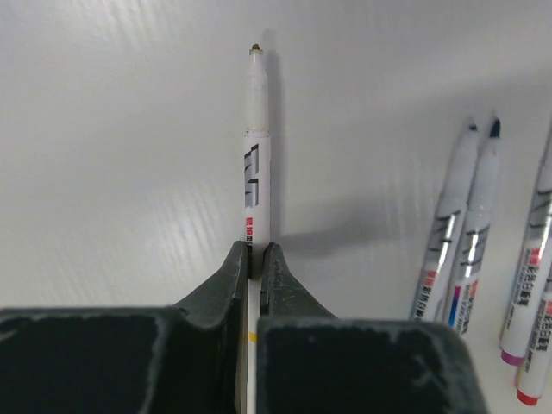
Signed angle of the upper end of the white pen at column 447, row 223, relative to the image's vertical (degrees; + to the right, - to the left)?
14
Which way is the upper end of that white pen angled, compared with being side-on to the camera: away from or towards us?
towards us
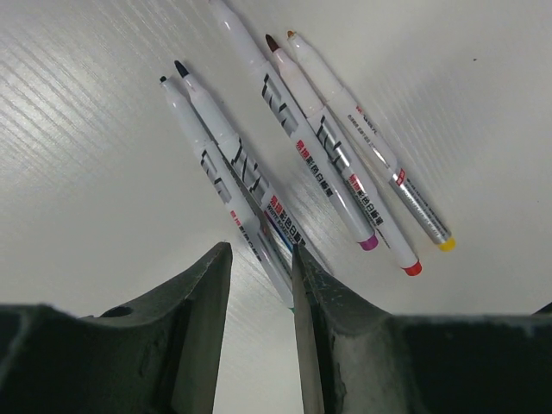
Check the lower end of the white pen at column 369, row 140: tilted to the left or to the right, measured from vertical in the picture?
to the right
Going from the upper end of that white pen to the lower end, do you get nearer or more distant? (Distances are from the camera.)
more distant
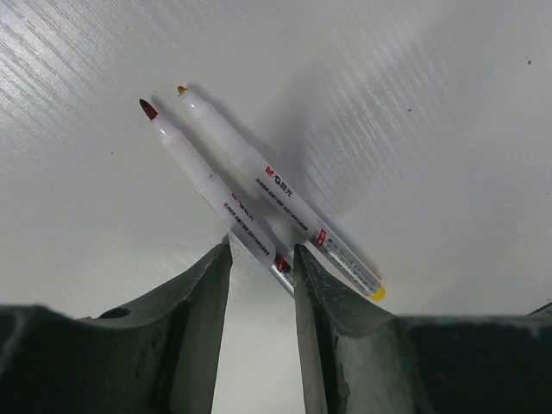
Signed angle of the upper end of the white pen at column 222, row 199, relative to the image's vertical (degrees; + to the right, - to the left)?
-39
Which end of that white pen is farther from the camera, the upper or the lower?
the lower end
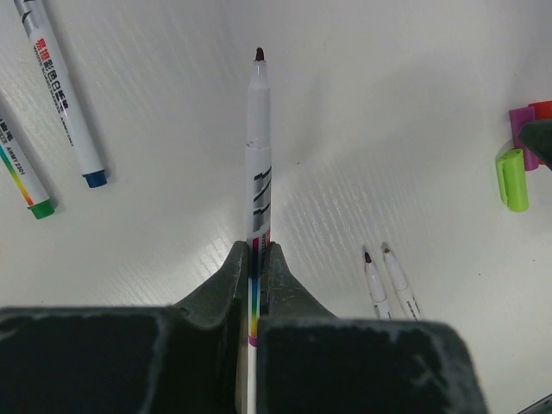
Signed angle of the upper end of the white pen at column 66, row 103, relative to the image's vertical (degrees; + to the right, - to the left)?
-20
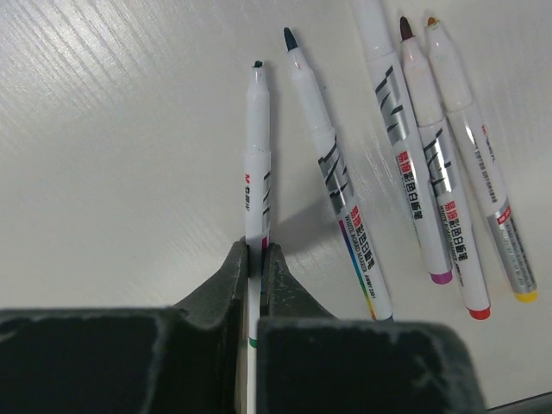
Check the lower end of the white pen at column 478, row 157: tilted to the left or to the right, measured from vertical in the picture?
to the right
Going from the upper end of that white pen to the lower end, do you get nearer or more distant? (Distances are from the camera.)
more distant
